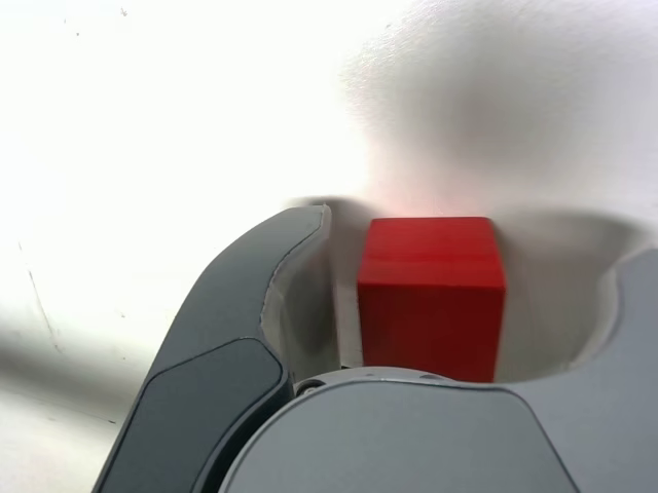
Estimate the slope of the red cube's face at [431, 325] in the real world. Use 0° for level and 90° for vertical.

2 degrees

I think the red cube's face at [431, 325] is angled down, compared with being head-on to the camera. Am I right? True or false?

true

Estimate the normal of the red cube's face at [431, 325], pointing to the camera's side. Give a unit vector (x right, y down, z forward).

x=-0.21, y=0.49, z=-0.85

